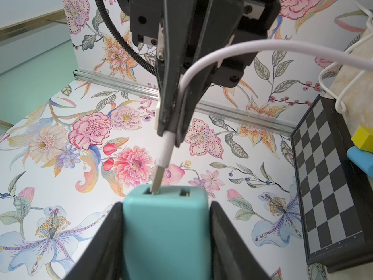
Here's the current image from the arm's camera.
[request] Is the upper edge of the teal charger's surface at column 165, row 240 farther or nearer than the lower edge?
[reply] Nearer.
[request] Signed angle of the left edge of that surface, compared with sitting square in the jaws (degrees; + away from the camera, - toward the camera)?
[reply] 4
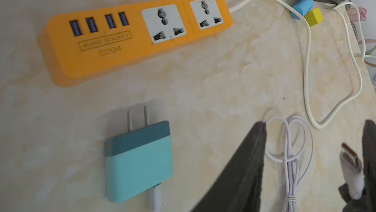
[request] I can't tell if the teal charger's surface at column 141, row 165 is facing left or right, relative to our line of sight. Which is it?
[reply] Right.
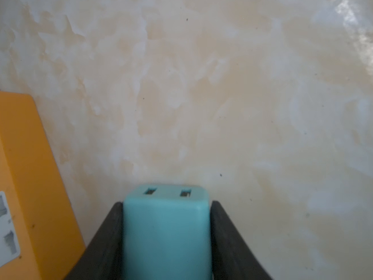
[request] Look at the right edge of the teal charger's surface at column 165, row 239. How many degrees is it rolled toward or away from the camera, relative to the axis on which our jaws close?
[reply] Toward by 9 degrees.
